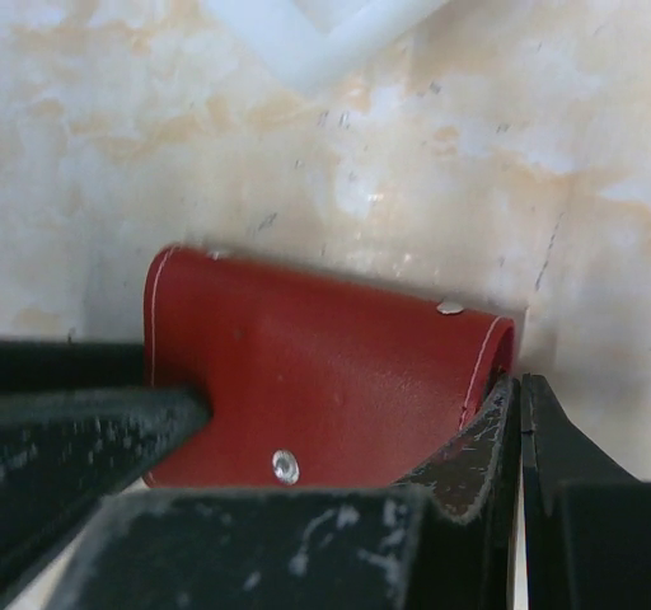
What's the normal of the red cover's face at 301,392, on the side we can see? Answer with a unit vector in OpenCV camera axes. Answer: (-0.61, 0.10, -0.78)
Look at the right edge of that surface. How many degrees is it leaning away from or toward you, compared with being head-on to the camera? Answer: 41° toward me
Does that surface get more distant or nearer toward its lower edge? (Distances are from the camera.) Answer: More distant
